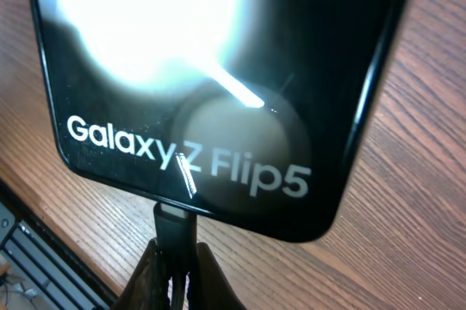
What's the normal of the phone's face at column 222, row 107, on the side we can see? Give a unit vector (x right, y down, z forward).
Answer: (-0.23, 0.39, -0.89)
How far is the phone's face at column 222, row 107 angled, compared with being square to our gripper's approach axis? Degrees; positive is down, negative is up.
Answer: 0
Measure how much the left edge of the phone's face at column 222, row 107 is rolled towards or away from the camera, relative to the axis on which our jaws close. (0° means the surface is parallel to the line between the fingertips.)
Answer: 21 degrees away from the camera
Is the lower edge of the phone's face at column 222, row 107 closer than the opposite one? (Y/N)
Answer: N
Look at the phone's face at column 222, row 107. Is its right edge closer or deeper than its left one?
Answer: Closer
